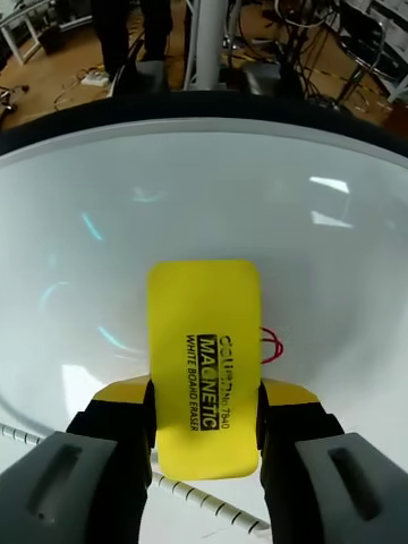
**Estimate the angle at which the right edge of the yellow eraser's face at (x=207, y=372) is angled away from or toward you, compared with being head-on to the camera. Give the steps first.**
Normal (right, down, forward): [0.00, -0.14, -0.99]
Result: 1° away from me.

